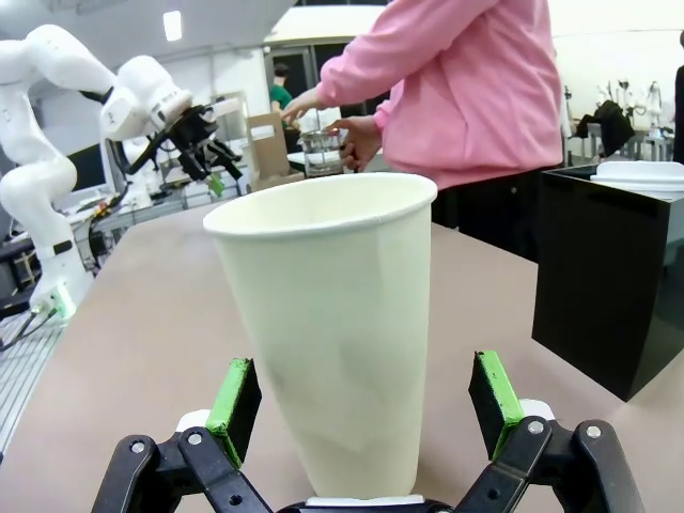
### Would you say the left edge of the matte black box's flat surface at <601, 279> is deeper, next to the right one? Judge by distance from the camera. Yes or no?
yes

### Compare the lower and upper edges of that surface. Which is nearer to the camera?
upper

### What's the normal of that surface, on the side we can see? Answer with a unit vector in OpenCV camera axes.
(-0.94, 0.25, -0.25)

